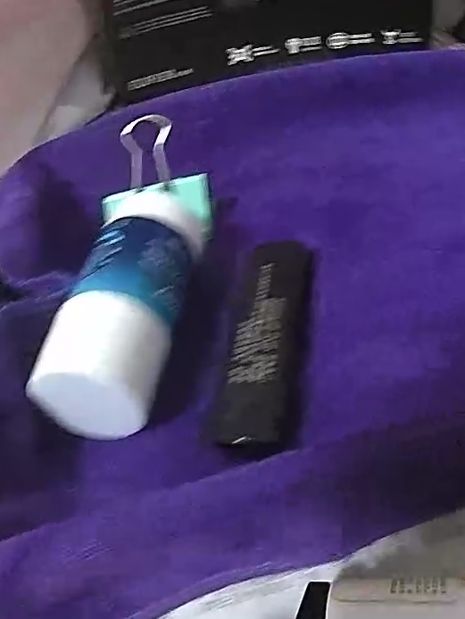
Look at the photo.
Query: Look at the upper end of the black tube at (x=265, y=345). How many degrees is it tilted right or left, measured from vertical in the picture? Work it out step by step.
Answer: Ends: upper (x=287, y=240); lower (x=247, y=452)
Result: right by 11°
